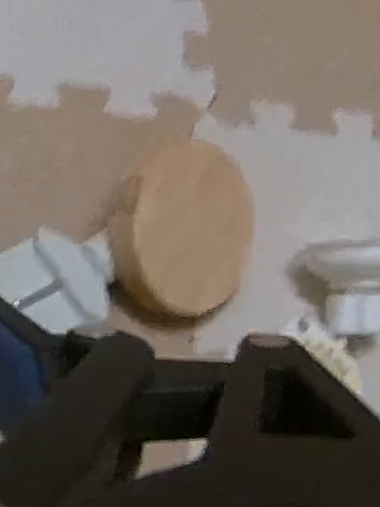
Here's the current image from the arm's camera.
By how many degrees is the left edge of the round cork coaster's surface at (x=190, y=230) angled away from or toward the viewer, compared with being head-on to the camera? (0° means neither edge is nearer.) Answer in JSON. {"direction": "toward", "degrees": 41}
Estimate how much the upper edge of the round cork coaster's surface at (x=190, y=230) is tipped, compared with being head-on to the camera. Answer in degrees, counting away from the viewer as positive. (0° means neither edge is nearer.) 5
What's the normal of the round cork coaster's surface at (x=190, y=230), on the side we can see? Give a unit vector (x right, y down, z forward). x=0.66, y=-0.04, z=-0.75
